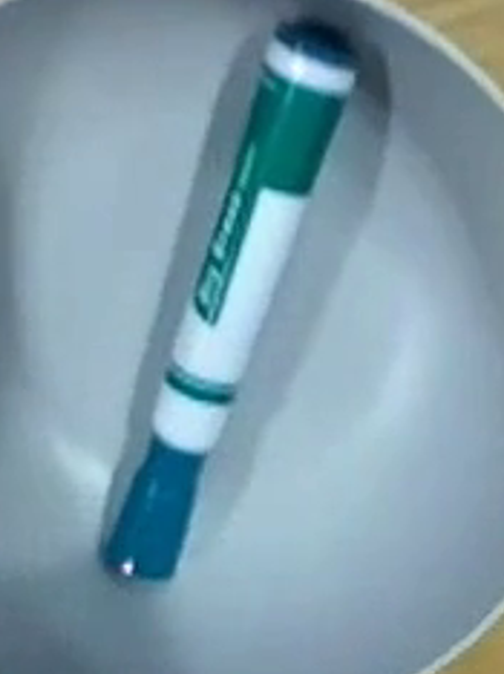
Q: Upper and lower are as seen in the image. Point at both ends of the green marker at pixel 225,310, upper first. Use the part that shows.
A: 325,26 and 131,579
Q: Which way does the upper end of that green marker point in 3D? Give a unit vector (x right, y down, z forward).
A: (0.33, -0.89, -0.31)
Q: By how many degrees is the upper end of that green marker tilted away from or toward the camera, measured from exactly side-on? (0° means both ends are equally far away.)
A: 18 degrees toward the camera
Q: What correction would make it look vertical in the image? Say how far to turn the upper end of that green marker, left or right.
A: turn it 19 degrees left
